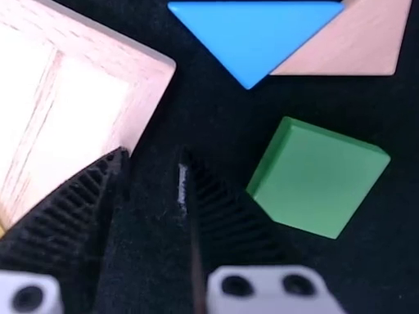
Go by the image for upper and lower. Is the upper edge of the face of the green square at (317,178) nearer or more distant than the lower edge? Nearer
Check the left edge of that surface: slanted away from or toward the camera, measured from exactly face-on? Toward
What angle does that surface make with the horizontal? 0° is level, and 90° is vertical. 1°
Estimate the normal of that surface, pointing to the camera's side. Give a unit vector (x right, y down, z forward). x=0.09, y=0.49, z=-0.87
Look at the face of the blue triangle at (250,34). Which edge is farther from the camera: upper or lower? Lower
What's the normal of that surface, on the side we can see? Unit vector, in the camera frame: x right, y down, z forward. x=0.06, y=0.50, z=-0.86
